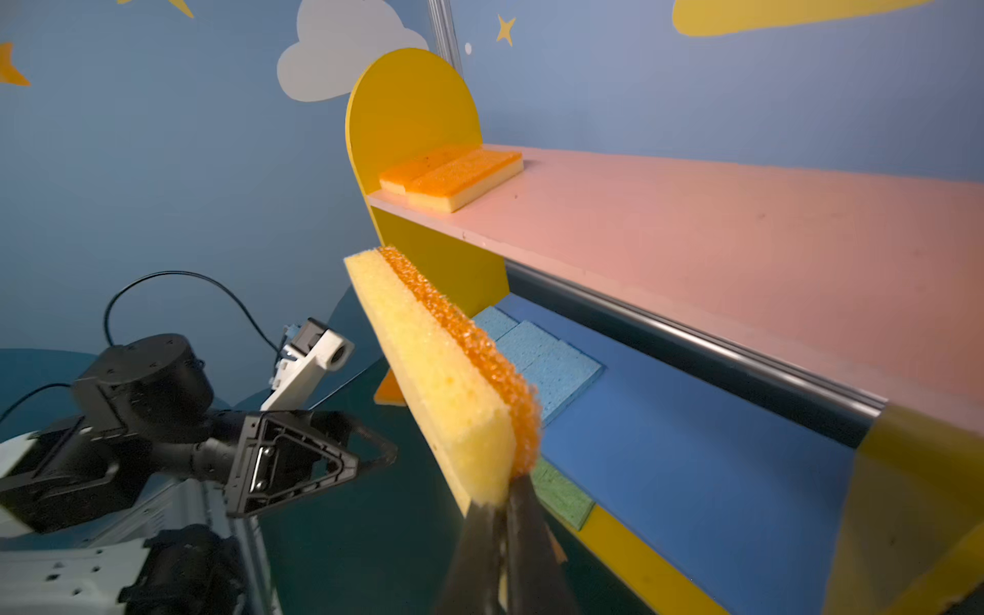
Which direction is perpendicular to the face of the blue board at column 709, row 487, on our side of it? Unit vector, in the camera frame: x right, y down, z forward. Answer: [-0.20, -0.77, -0.60]
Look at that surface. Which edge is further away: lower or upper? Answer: the upper edge
